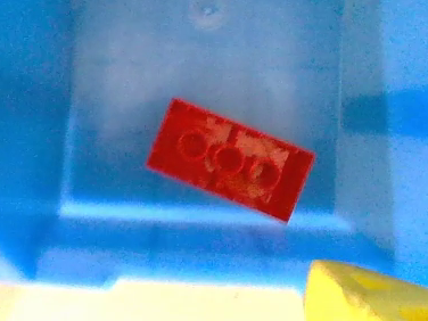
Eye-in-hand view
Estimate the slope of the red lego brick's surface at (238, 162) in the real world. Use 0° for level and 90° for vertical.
4 degrees.
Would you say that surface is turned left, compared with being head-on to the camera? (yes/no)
No.
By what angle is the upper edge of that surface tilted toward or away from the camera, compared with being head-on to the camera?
3 degrees toward the camera.
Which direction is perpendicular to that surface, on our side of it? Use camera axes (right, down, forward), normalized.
(0.10, 0.05, -0.99)
